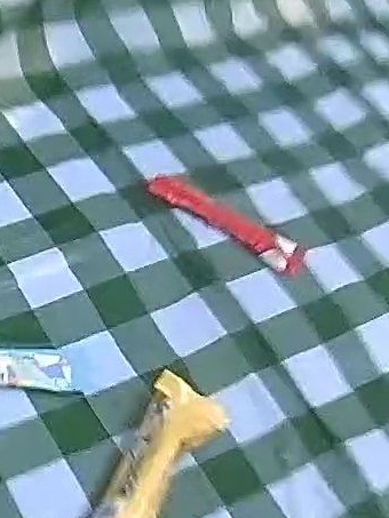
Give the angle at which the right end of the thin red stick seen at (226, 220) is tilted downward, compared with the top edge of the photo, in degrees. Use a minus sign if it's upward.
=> 31
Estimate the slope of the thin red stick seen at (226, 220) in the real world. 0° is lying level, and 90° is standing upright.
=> 0 deg
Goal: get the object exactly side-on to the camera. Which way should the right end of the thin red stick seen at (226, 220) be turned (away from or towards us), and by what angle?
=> turn it 7 deg away from us
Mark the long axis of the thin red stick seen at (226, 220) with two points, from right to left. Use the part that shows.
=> (302, 267) and (149, 176)
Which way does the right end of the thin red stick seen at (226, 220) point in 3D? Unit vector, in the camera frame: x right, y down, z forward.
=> x=0.86, y=0.49, z=-0.14
